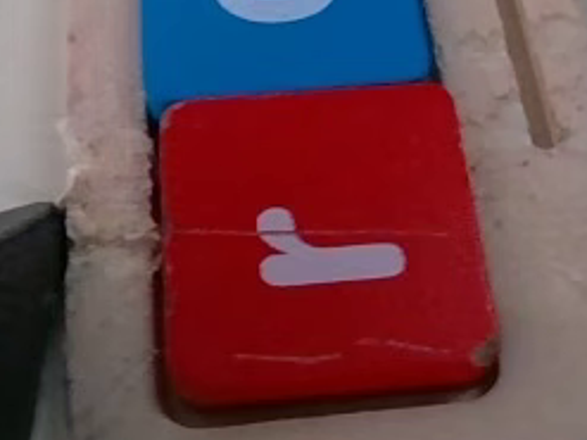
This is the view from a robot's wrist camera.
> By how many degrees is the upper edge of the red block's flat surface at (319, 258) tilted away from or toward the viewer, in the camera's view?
Away from the viewer by 20 degrees
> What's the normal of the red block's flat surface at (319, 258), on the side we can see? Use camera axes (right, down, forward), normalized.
(-0.01, -0.38, -0.92)
